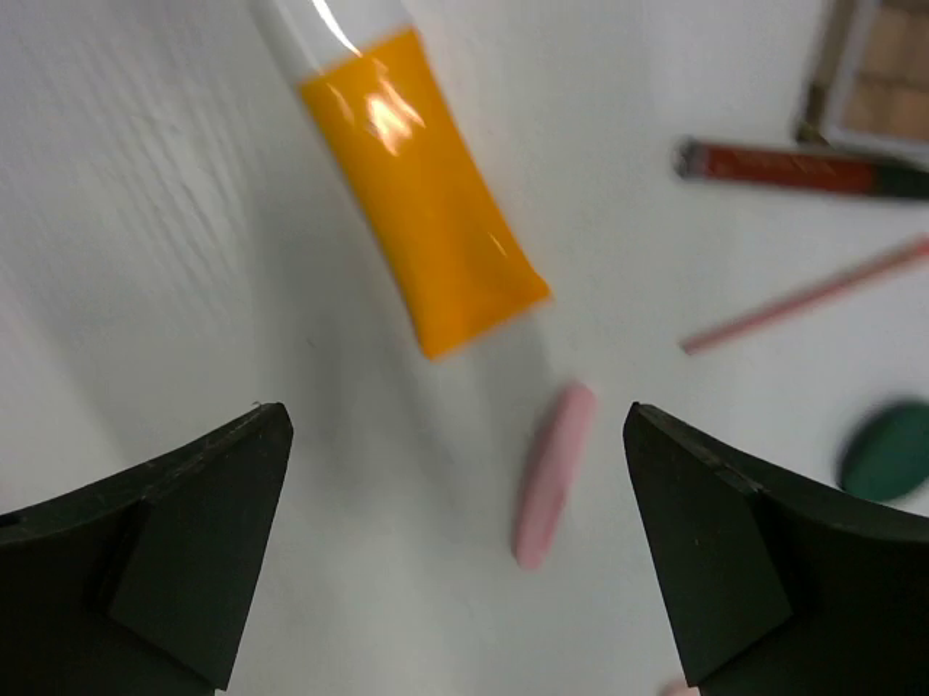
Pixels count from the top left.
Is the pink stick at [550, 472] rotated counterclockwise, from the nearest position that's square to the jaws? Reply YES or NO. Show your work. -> Ends: upper [578, 382]; lower [521, 567]
Axis, lower to upper (right, down, forward): (0.23, -0.94, -0.25)
Fingers: (0.00, -0.76, 0.65)
Result: NO
